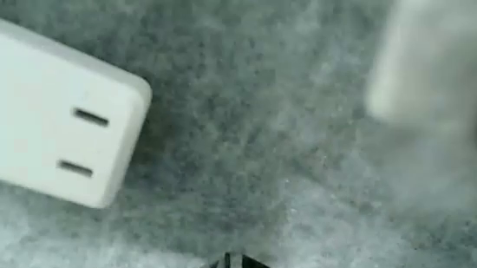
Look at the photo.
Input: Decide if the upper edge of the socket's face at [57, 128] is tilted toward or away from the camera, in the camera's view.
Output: toward
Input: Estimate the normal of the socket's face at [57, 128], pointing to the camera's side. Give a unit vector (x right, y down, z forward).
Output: x=0.05, y=0.32, z=-0.95
